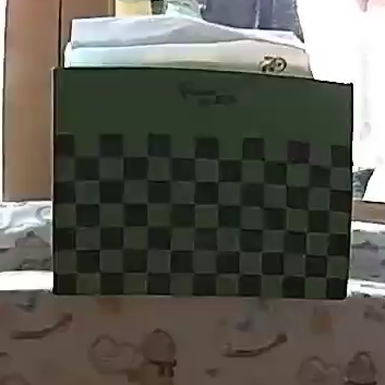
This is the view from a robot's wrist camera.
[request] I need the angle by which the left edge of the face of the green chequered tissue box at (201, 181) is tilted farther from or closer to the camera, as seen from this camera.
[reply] Closer to the camera by 8°
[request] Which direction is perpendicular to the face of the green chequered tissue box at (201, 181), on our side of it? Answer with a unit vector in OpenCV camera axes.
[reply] x=0.12, y=0.01, z=-0.99
